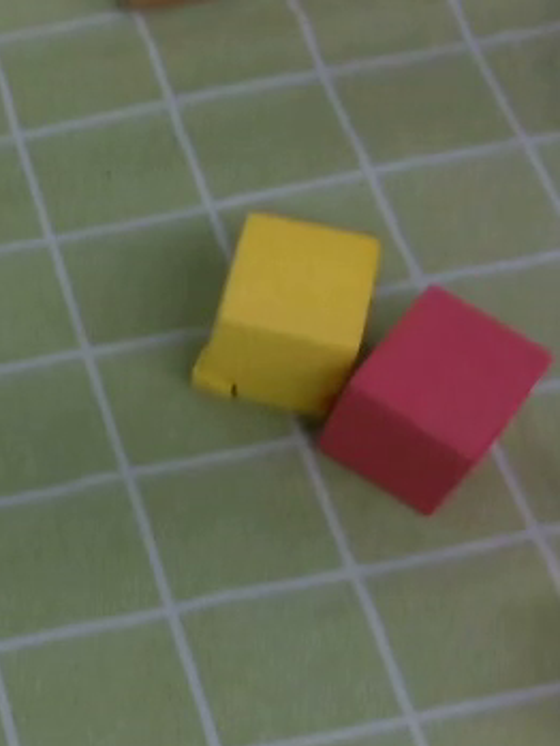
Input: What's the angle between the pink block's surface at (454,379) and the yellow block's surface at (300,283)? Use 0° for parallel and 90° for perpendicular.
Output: 1 degree
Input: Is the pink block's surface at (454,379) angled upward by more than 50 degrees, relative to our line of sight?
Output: no
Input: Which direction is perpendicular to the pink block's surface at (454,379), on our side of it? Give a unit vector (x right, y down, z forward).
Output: [0.17, -0.49, -0.86]
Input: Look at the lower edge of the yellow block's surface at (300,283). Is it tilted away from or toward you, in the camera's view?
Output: toward
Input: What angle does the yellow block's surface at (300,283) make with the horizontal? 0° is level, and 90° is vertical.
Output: 2 degrees
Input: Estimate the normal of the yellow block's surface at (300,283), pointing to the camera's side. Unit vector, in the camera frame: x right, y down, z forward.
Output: [0.17, -0.51, -0.85]
